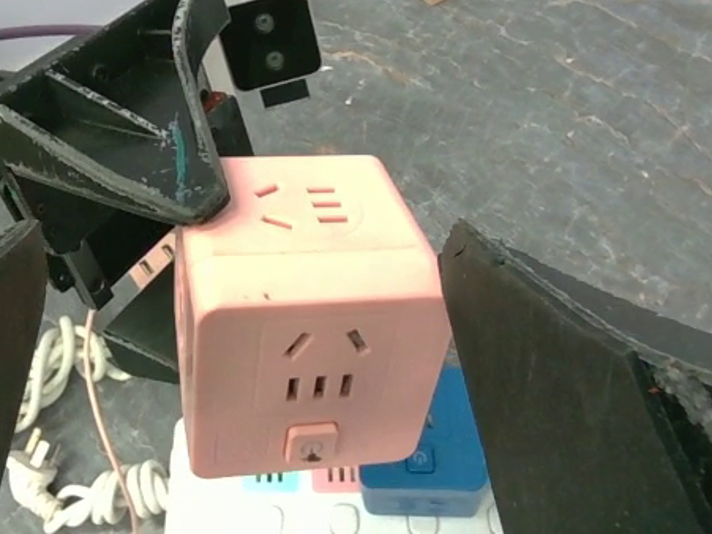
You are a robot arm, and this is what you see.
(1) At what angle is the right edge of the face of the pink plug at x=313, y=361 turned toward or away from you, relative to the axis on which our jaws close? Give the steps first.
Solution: Normal (right, down, forward): [0.27, 0.62, -0.74]
Line between the fingertips: [0.99, -0.01, 0.15]
Result: Away by 8°.
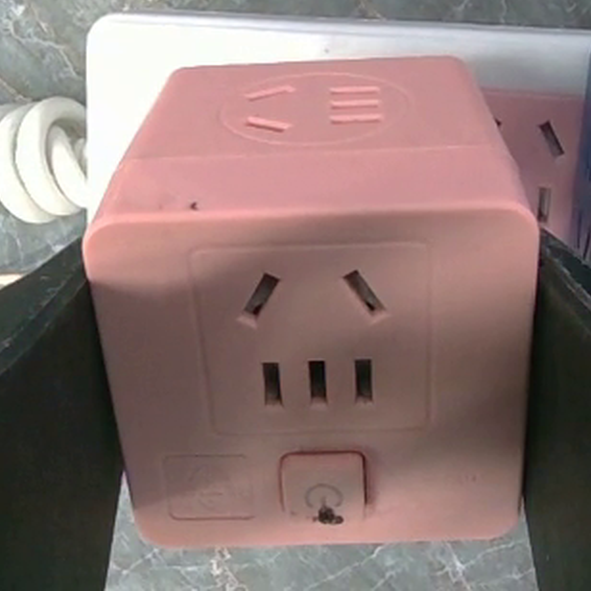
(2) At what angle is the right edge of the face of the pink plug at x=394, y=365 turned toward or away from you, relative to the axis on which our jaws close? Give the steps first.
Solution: Normal (right, down, forward): [-0.03, 0.53, -0.85]
Line between the fingertips: [1.00, 0.00, -0.04]
Result: 0°.
